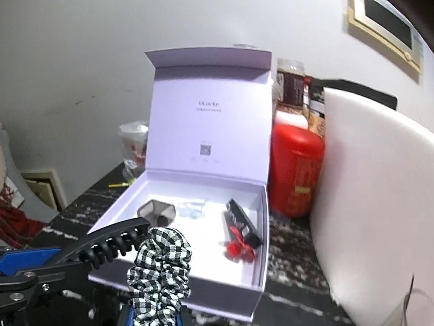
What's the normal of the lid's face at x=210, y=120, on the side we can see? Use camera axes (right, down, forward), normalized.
(-0.12, -0.13, -0.98)
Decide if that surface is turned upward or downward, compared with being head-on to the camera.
Up
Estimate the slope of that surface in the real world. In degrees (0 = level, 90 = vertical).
61 deg
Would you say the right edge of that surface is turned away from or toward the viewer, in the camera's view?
Toward
